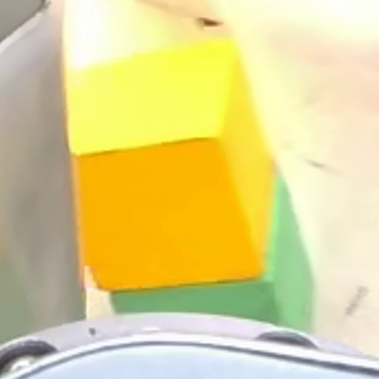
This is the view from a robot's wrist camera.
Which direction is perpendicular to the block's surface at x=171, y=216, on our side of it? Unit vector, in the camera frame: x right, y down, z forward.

x=-0.09, y=0.66, z=-0.74

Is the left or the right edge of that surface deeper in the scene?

the left edge

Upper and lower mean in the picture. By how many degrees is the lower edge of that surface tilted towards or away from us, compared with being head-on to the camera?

away from us by 44°

